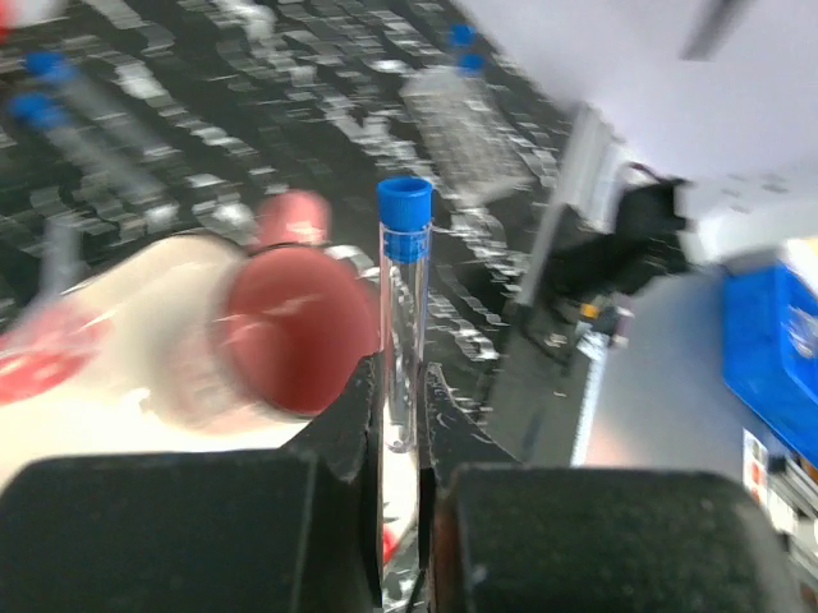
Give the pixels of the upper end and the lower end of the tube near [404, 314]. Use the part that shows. [406, 176] and [403, 452]
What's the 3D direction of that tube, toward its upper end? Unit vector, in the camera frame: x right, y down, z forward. [0.02, -0.88, -0.47]
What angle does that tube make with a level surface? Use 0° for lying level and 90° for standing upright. 39 degrees
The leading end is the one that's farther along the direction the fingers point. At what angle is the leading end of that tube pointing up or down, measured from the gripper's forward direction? 69 degrees up
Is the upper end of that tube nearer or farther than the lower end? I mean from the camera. nearer
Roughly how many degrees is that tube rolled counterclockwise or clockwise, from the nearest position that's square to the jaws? 0 degrees
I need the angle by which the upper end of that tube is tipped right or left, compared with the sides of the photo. 1 degree right
